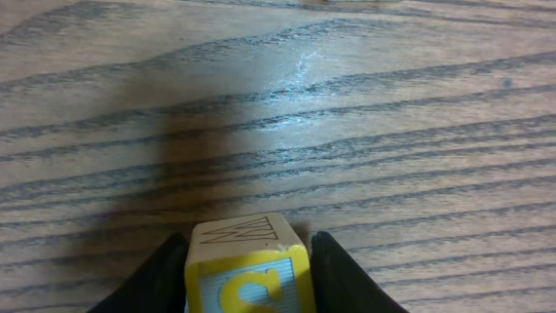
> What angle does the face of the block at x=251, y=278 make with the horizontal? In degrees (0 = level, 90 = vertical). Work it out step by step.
Normal (right, down, forward): x=0.18, y=0.08, z=-0.98
Up: x=0.18, y=0.07, z=-0.98
Result: 0°
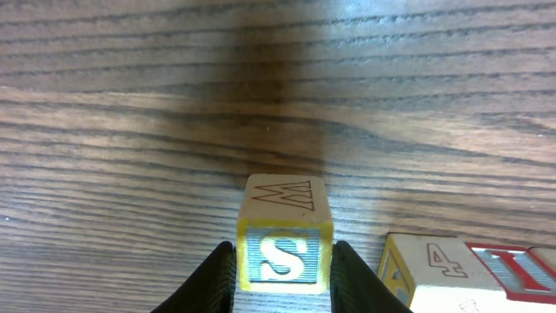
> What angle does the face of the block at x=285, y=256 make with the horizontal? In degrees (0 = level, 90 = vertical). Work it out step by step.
Normal (right, down, forward): x=-0.05, y=0.21, z=-0.98
Up: x=-0.04, y=0.37, z=-0.93
Result: 9°
